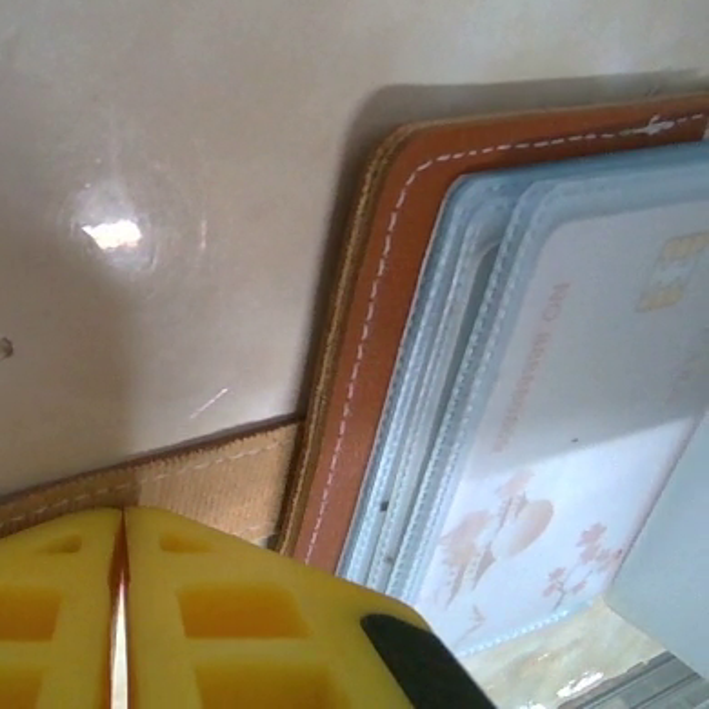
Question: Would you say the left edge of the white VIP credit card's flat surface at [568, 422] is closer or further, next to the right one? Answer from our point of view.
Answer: closer

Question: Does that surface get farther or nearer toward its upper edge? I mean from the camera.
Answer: nearer

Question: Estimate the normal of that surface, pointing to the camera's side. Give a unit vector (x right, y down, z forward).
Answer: [0.59, 0.51, -0.62]

